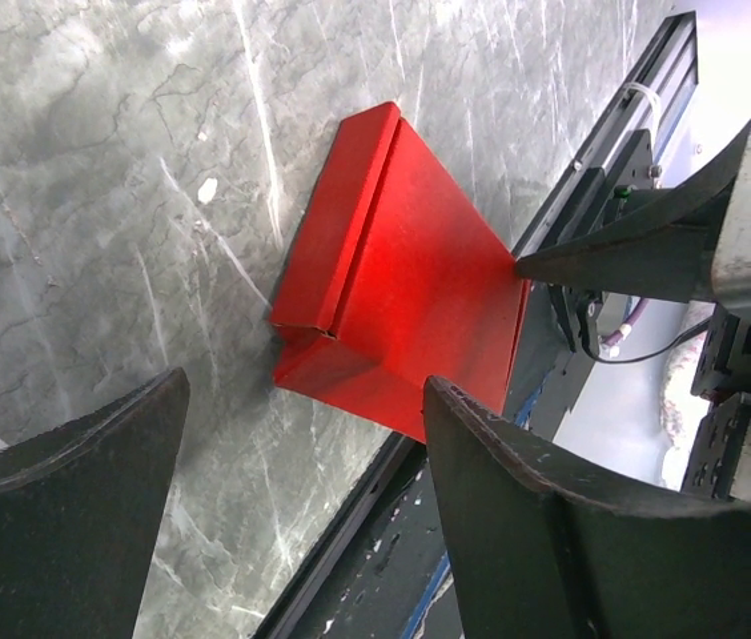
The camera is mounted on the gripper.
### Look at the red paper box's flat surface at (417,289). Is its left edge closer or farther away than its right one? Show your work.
Normal (right, down, forward): x=0.79, y=0.02, z=-0.61
Result: closer

